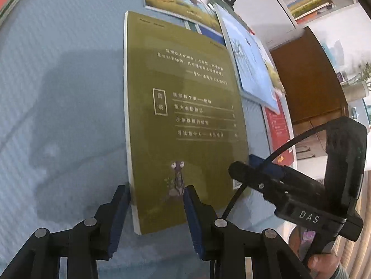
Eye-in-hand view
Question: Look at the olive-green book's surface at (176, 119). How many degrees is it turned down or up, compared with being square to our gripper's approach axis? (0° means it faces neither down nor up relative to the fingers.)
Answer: Up by 25 degrees.

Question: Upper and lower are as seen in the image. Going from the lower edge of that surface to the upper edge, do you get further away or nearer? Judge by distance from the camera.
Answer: Further away.

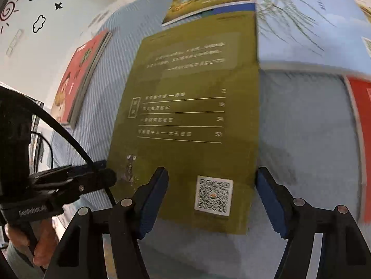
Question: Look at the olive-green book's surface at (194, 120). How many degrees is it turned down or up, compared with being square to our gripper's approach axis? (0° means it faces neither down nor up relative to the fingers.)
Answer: Up by 28 degrees.

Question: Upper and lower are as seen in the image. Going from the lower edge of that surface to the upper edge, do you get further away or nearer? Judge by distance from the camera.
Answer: Further away.

